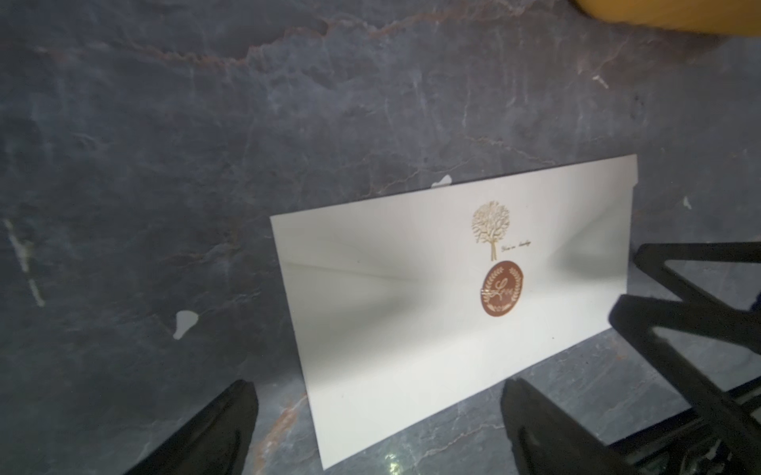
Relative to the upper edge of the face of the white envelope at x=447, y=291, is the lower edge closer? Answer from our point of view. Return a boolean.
False

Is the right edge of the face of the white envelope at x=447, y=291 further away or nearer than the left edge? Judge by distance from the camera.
Further away.

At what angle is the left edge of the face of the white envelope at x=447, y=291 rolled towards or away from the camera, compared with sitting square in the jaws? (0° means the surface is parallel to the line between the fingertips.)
Towards the camera by 21°.

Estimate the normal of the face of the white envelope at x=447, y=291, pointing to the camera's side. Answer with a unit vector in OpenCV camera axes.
[0.36, 0.17, -0.92]

